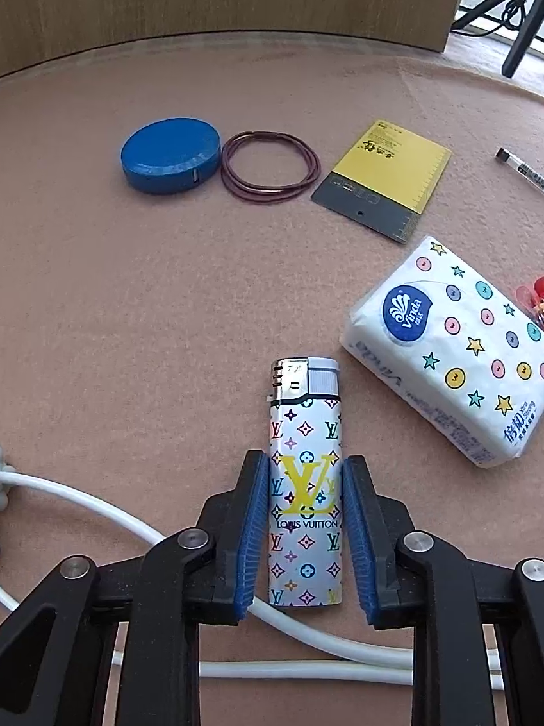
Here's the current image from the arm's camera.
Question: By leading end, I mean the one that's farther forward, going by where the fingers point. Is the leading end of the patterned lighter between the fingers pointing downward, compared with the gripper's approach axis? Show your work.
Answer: Ends: upper column 305, row 356; lower column 303, row 606
Axis, lower to upper (right, down, forward): x=0.03, y=-0.95, z=0.29
Fingers: x=0.07, y=-0.27, z=0.96
Result: No

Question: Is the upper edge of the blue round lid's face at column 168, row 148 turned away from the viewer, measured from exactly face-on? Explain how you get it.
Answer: Normal (right, down, forward): x=0.06, y=-0.35, z=-0.93
Result: Yes

